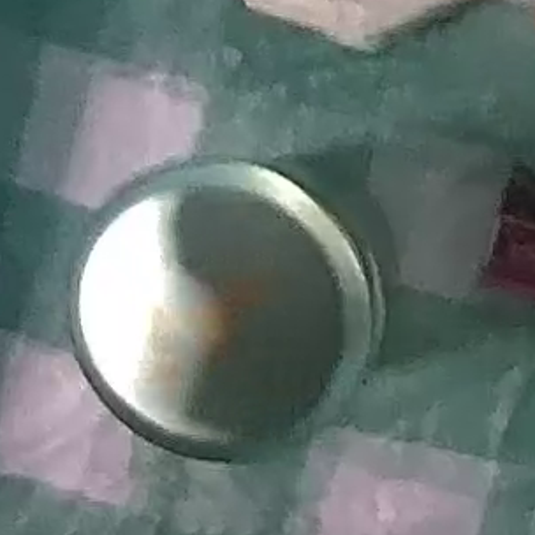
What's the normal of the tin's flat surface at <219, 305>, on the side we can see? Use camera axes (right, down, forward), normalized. (-0.21, 0.03, -0.98)
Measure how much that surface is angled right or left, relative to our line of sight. Left by 15°
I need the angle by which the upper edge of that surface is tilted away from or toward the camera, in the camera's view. Toward by 4°
